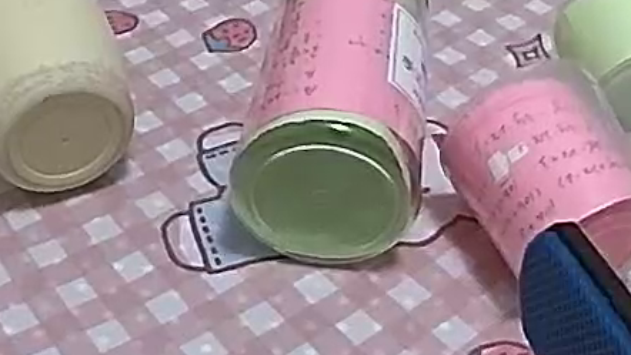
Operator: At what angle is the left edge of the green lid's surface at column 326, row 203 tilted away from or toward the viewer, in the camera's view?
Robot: away by 7°
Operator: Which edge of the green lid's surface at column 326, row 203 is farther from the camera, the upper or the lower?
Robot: lower
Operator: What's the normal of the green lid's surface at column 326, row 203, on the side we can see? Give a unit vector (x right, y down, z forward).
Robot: [-0.10, 0.66, -0.75]
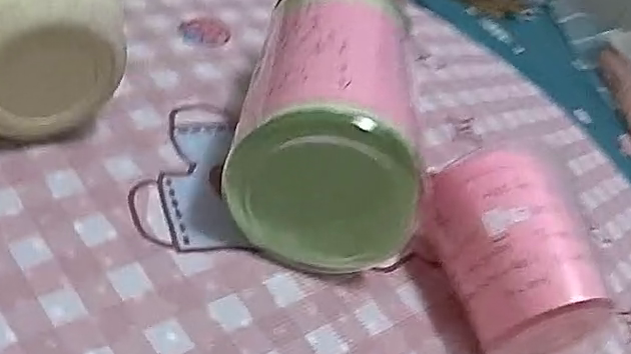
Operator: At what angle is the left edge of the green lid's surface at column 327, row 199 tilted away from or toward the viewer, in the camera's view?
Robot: away by 2°
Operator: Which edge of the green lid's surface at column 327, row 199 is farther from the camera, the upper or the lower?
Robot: lower
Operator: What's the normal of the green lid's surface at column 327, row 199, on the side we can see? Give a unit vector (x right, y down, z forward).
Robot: [-0.04, 0.59, -0.81]
